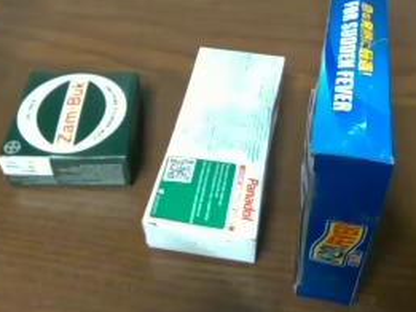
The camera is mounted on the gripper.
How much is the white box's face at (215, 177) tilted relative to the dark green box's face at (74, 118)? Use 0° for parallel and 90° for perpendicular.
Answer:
3°
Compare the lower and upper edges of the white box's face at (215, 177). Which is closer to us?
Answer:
The lower edge
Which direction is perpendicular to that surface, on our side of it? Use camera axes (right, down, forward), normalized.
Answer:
x=-0.02, y=-0.57, z=-0.82
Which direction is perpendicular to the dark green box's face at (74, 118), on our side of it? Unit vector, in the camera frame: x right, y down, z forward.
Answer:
x=-0.01, y=-0.61, z=-0.79
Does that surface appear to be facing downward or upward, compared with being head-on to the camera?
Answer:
Upward
